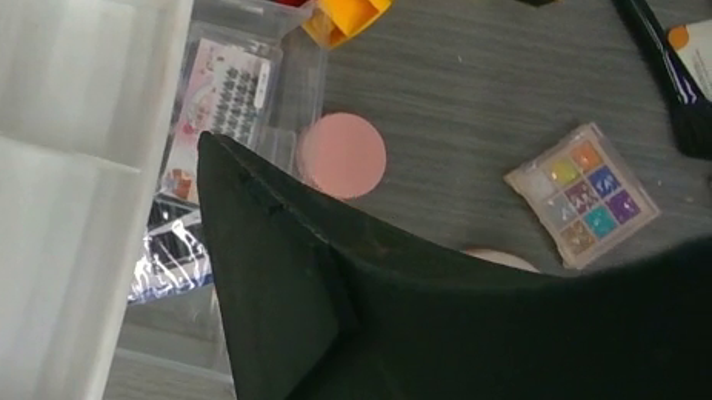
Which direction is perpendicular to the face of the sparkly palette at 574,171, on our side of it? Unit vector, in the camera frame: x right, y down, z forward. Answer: [0.42, 0.01, -0.91]
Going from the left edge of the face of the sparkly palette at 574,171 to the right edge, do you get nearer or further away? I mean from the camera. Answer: Further away.
